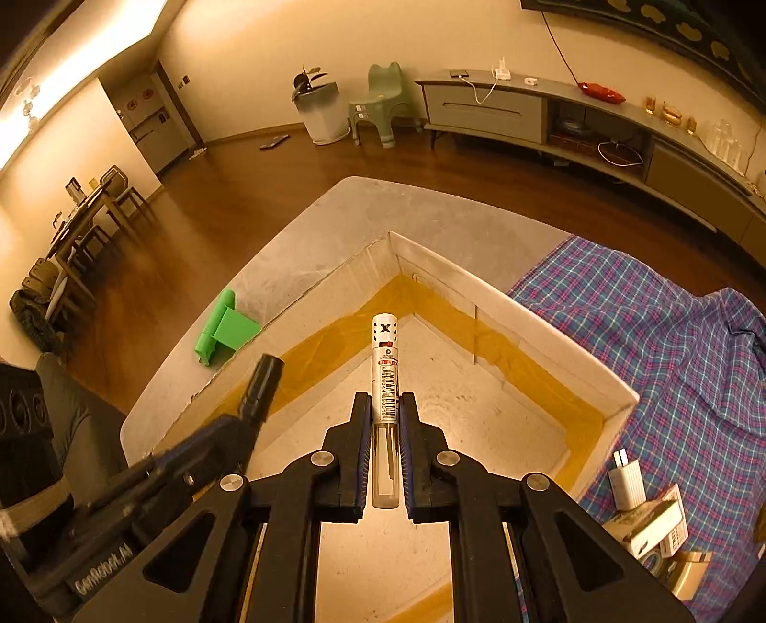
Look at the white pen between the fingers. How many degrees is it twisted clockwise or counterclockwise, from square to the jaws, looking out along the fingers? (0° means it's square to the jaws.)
counterclockwise by 1°
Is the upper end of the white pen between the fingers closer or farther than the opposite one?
farther
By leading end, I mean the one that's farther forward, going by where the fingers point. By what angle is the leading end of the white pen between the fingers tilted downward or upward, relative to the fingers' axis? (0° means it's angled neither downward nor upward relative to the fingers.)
upward by 50°
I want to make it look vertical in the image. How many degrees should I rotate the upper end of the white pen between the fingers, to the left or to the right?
turn it to the right by 1°
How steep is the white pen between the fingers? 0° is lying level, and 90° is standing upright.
9°
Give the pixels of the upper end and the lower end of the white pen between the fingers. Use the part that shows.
384,313 and 387,509
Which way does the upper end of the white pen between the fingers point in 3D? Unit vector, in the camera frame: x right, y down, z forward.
(-0.01, -0.89, 0.46)
